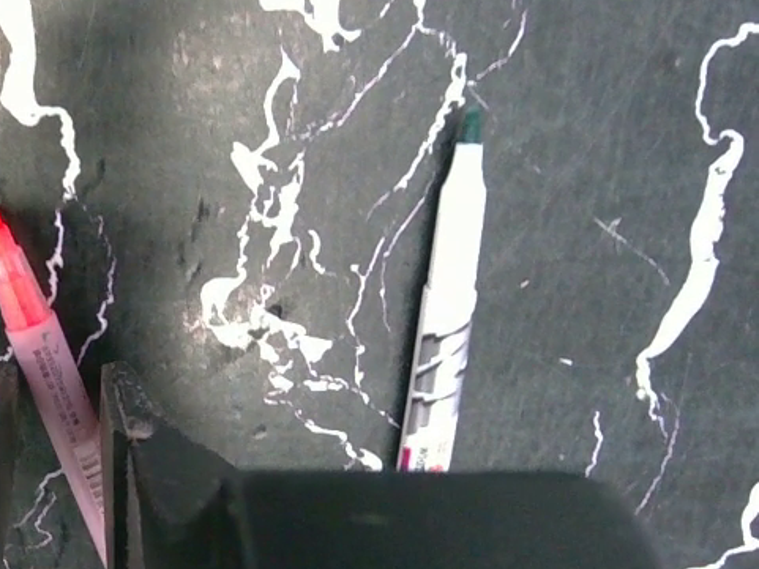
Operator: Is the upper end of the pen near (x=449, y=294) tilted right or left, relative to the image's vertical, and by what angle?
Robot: 7 deg right
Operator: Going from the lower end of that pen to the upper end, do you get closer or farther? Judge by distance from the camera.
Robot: closer
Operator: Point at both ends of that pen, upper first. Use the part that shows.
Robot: (x=472, y=109) and (x=425, y=475)
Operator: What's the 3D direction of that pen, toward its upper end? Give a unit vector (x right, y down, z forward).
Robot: x=0.09, y=-0.97, z=-0.22
